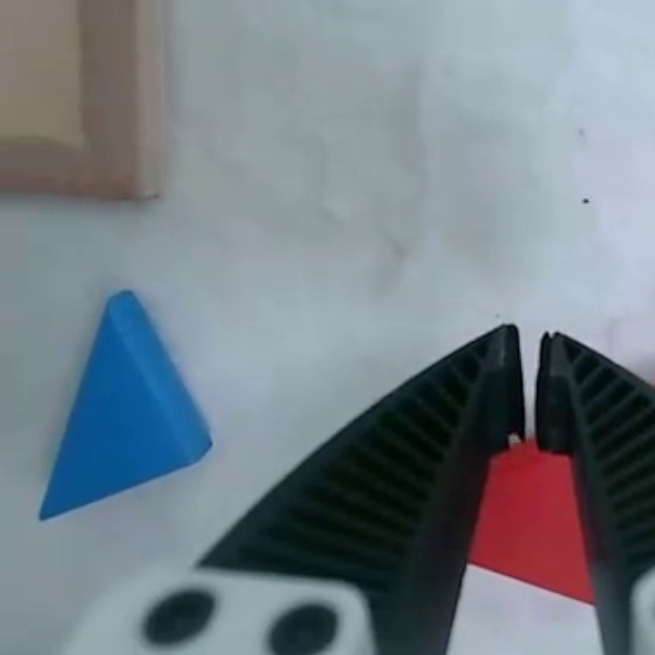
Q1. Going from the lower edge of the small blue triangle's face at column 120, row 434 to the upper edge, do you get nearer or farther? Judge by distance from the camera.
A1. Nearer

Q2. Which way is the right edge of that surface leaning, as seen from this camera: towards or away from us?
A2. Towards

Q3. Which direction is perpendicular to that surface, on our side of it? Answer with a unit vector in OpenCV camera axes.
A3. [-0.30, 0.37, -0.88]

